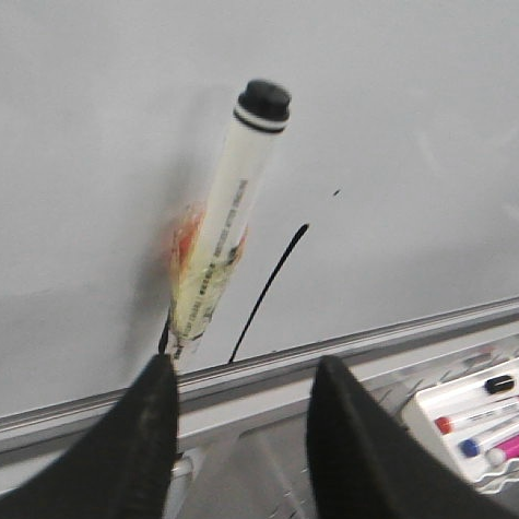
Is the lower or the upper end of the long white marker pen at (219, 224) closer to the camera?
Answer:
the upper end
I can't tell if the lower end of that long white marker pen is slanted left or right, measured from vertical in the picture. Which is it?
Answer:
left
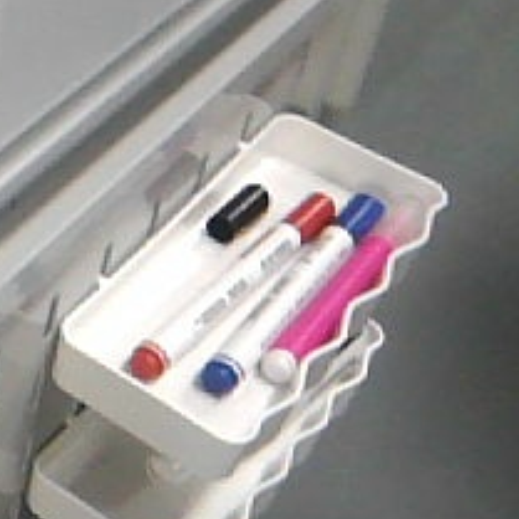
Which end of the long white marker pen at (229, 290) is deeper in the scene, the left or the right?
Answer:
the right end
